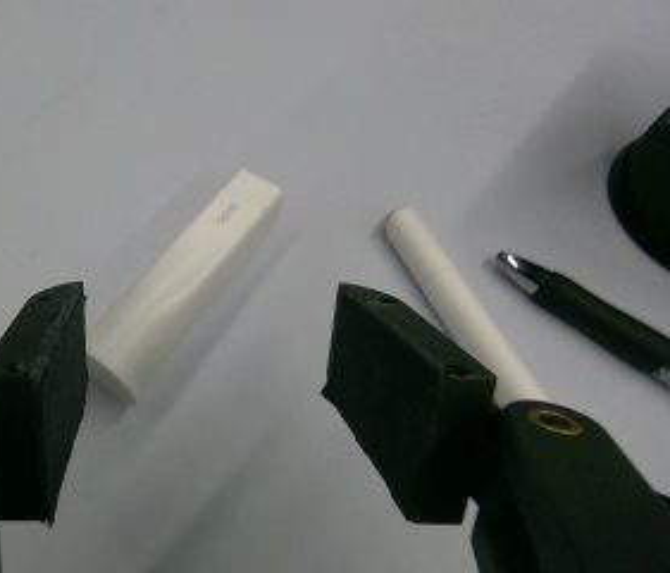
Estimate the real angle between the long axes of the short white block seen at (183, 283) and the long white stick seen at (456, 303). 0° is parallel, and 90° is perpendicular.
55°.
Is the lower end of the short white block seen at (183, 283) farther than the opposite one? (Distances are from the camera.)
Nope.
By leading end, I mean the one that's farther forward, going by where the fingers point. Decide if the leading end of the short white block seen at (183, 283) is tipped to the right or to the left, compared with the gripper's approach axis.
To the right.
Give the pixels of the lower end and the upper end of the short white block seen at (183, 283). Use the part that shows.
(96, 384) and (271, 181)
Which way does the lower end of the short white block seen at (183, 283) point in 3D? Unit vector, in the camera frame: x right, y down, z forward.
[-0.45, 0.69, -0.57]
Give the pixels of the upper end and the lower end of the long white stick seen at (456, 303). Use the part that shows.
(390, 212) and (531, 405)
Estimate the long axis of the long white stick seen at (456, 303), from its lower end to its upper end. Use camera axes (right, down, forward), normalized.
[-0.45, -0.80, 0.40]
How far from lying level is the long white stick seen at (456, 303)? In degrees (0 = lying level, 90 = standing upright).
2°.
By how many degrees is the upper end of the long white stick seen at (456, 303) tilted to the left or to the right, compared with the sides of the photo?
36° to the left.
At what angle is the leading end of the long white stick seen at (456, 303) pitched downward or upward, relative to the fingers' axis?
39° upward.
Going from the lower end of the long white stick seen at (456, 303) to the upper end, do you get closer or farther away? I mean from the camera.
Farther away.
